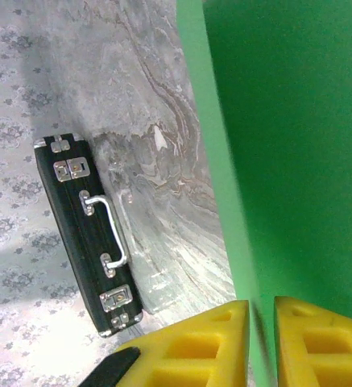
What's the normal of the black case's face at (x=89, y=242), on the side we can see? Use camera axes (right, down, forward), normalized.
(0.17, -0.03, -0.99)
